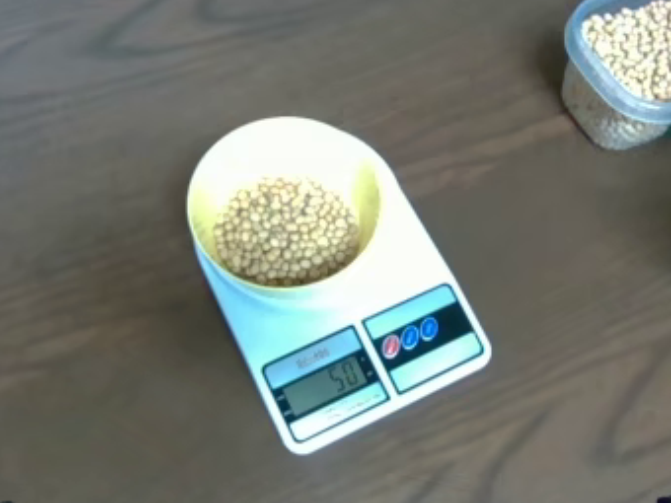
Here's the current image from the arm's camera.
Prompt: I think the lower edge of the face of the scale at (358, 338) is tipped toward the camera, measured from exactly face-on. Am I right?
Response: yes

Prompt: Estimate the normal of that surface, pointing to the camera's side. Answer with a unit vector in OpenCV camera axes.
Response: [0.09, -0.37, -0.93]

